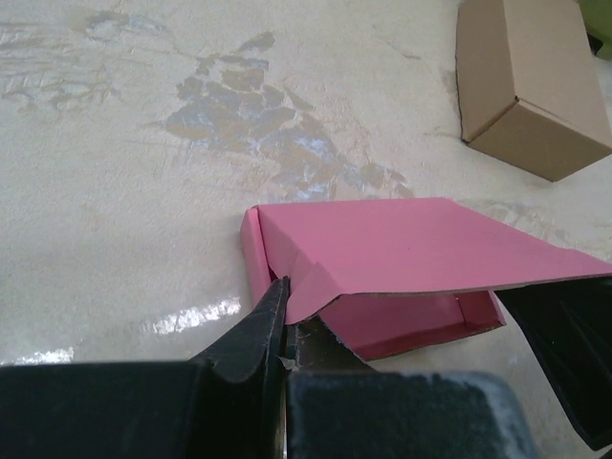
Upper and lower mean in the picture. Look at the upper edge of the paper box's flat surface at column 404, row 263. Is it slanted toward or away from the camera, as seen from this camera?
Away from the camera.
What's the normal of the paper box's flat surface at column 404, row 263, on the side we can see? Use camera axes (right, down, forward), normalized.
[0.07, -0.95, -0.31]
